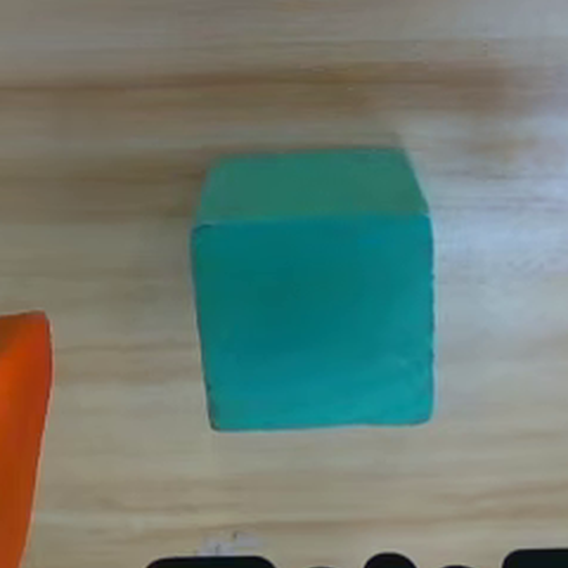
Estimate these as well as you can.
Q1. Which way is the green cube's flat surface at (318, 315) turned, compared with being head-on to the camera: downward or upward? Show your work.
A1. Normal (right, down, forward): [-0.02, 0.38, -0.93]
Result: Downward

